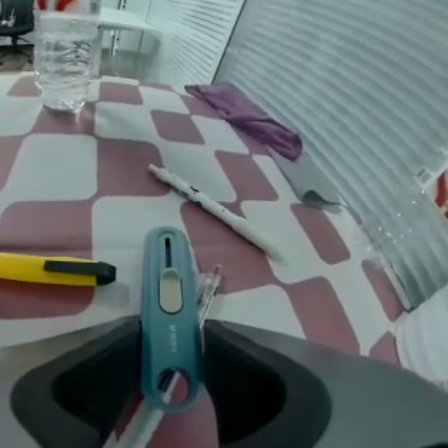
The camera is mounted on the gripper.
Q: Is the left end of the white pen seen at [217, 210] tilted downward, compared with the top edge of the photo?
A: No
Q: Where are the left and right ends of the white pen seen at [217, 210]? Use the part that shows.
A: [149, 165] and [285, 258]
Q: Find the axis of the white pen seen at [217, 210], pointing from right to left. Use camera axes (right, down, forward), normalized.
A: x=-0.82, y=-0.57, z=-0.03
